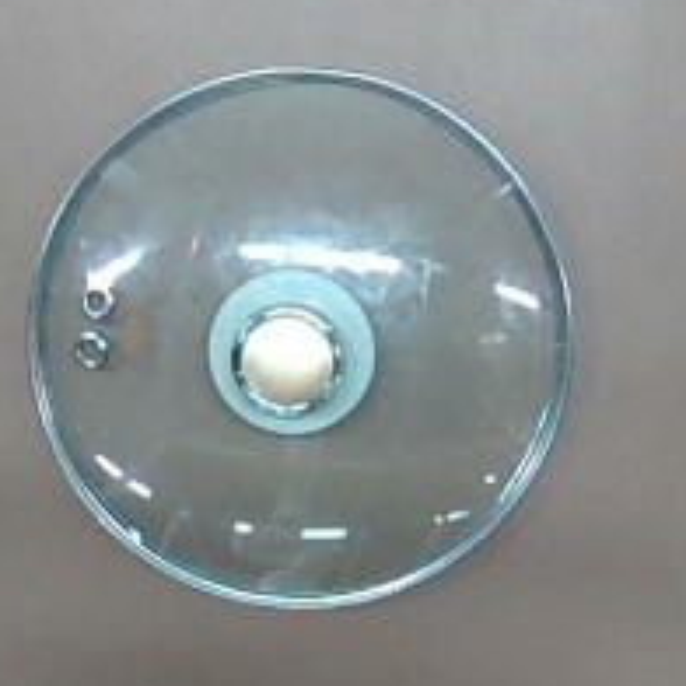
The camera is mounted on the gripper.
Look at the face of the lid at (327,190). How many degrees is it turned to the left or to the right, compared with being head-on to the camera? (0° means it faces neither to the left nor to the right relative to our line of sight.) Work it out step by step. Normal (right, down, forward): x=-0.01, y=0.09, z=-1.00
Result: To the left by 1 degree
